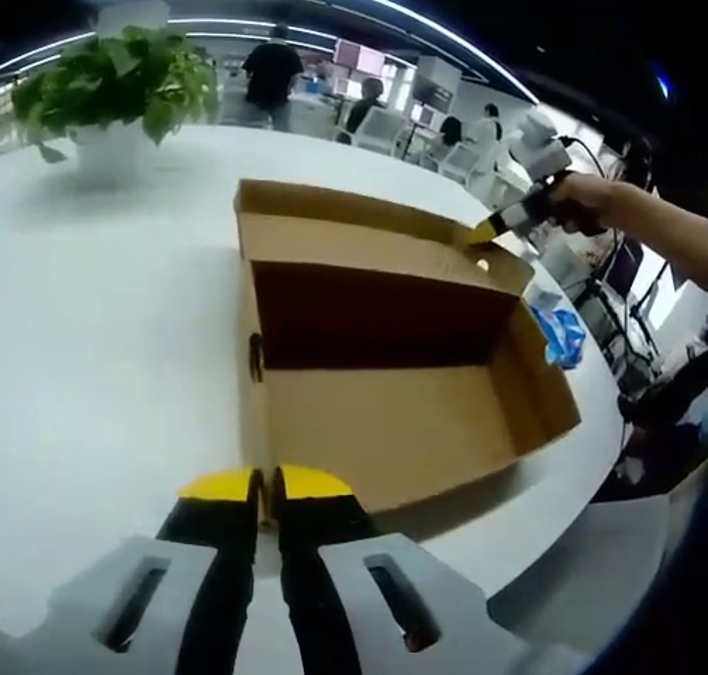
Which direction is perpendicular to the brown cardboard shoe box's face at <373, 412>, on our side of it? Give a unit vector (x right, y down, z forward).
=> [0.34, -0.64, -0.69]
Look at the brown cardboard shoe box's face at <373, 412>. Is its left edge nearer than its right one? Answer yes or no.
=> yes
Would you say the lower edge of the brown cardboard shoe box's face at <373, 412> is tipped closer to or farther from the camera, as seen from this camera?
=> closer
